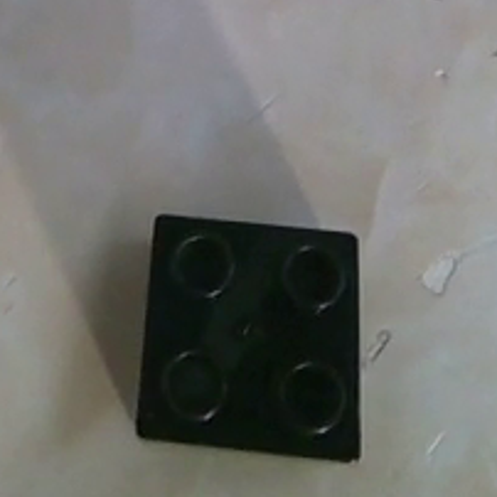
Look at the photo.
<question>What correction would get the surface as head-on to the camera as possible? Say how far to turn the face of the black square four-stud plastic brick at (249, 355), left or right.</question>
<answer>turn it left by 5°</answer>
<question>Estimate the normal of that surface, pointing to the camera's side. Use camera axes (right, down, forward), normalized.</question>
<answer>[0.08, -0.23, -0.97]</answer>
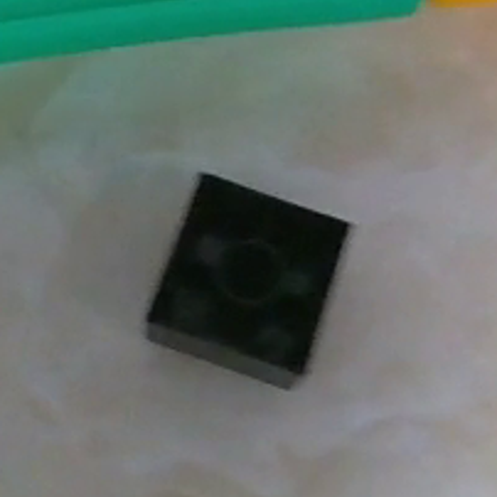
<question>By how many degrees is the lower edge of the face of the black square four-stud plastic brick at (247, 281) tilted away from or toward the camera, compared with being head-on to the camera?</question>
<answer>toward the camera by 15°</answer>
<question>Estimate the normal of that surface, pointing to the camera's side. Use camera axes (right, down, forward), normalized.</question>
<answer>[0.10, -0.29, -0.95]</answer>
